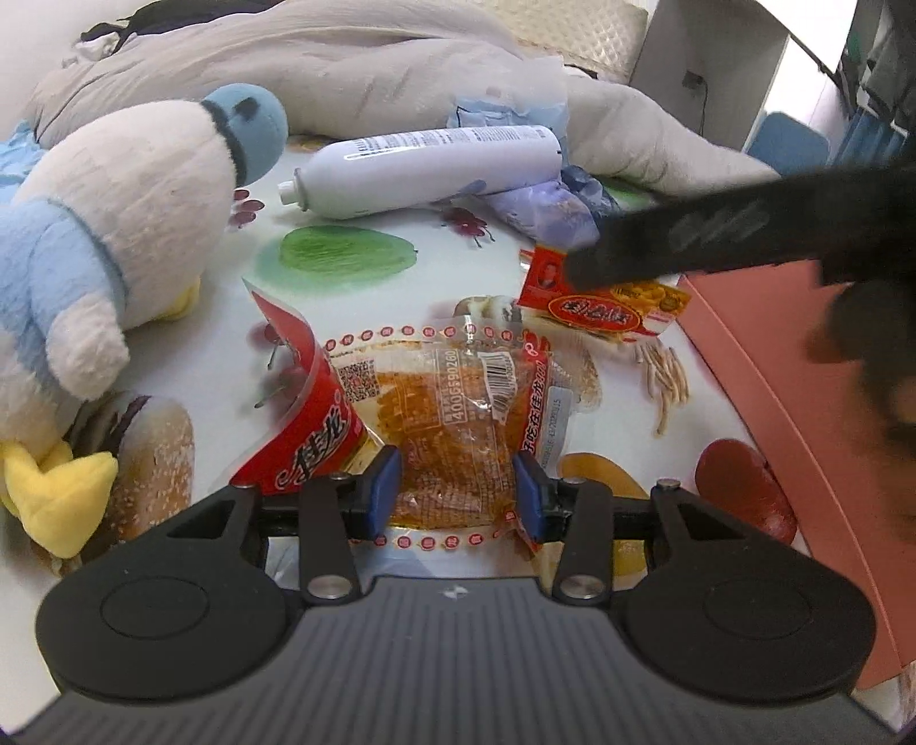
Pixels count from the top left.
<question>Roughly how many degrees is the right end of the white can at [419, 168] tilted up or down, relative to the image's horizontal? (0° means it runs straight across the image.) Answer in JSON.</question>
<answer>{"direction": "up", "degrees": 9}</answer>
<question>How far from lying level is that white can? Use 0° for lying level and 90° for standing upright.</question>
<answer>10 deg</answer>
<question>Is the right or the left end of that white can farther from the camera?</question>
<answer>right</answer>
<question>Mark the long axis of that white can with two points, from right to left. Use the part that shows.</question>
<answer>[561, 154] and [280, 197]</answer>
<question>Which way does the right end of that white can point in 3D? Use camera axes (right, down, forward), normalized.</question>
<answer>(0.89, -0.30, 0.33)</answer>
